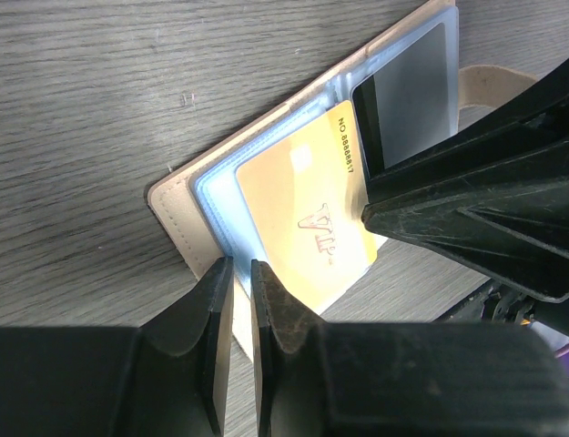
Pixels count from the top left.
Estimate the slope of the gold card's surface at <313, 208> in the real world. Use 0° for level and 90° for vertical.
3°
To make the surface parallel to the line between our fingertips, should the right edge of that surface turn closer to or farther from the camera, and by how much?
turn it closer to the camera by 32°
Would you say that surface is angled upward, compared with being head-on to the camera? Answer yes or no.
no
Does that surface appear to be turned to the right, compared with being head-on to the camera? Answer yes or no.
yes
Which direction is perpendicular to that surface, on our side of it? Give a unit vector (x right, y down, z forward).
[0.60, 0.33, -0.73]
